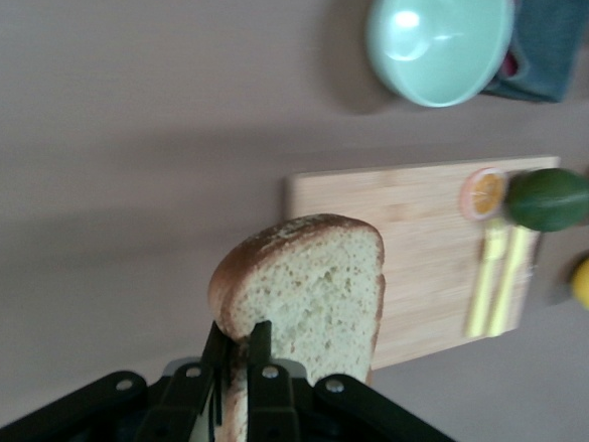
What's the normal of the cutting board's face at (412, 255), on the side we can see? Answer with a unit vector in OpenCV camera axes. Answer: [0.38, 0.34, -0.86]
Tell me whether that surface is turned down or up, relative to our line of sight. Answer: Down.
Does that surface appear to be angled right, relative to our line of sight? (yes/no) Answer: Yes.
